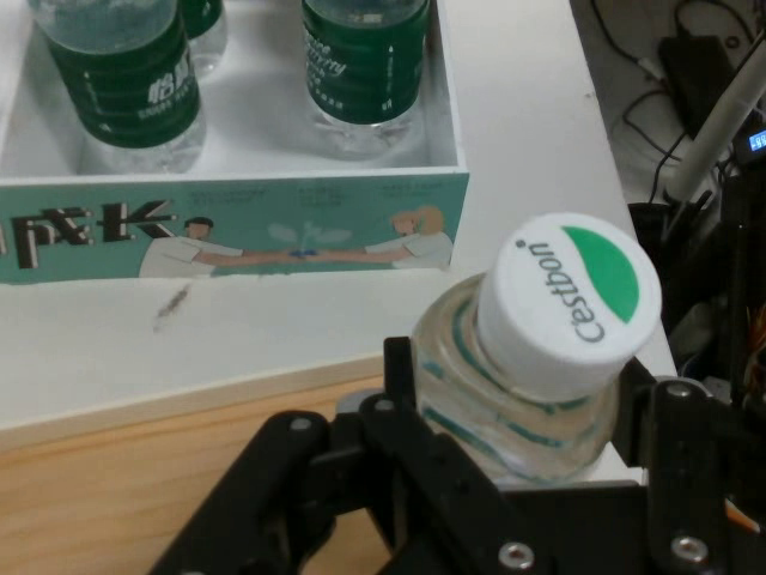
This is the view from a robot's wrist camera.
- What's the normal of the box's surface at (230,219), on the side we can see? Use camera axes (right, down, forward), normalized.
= x=0.07, y=0.87, z=-0.48
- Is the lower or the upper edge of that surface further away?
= lower
